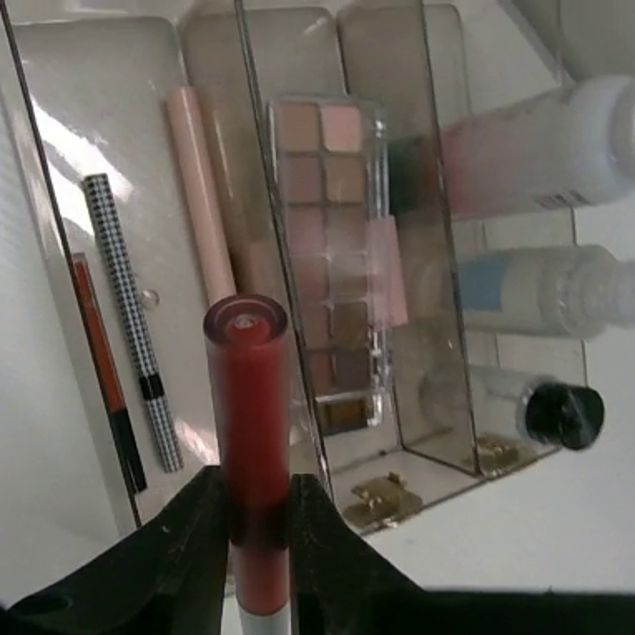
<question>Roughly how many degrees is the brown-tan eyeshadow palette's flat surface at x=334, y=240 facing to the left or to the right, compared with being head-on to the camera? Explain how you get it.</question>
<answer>Normal (right, down, forward): [0.48, 0.07, -0.88]
Result: 30° right.</answer>
